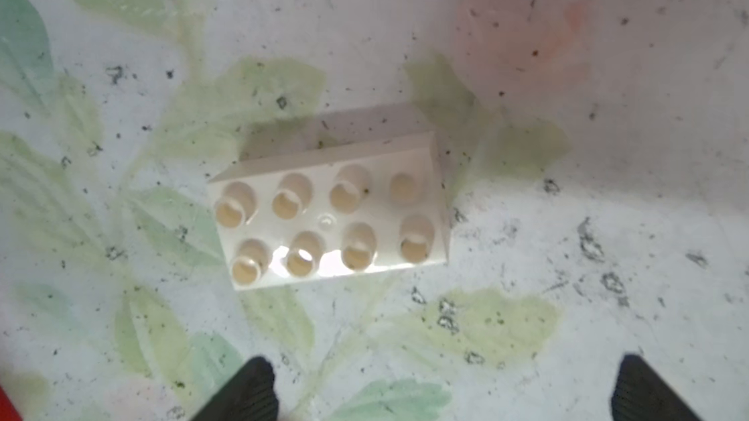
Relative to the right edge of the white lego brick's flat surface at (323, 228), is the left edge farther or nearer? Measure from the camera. Farther
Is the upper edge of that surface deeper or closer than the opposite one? Closer
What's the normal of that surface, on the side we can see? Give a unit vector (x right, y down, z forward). x=-0.20, y=0.36, z=-0.91
